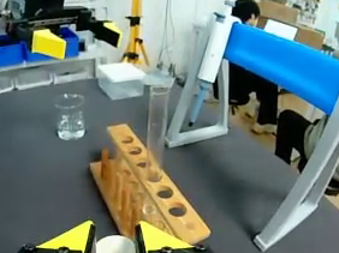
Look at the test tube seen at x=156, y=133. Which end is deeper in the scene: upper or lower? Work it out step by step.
Ends: lower x=152, y=181; upper x=159, y=85
Axis, upper to lower (right, down, forward): (-0.08, 0.82, 0.56)
Result: the lower end
